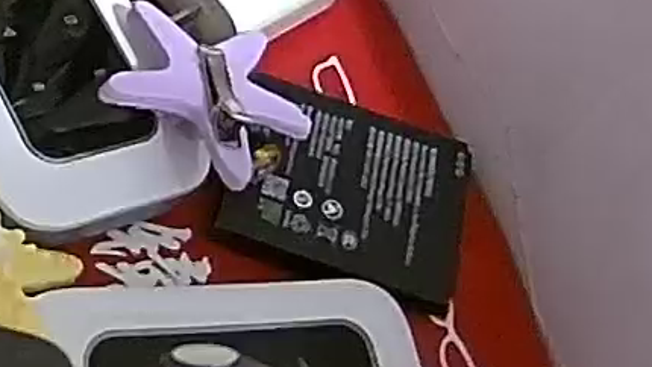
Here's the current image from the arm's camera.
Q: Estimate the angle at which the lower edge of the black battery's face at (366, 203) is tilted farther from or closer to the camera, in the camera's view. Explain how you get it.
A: Normal (right, down, forward): (0.32, -0.53, -0.79)
Result: 33° closer
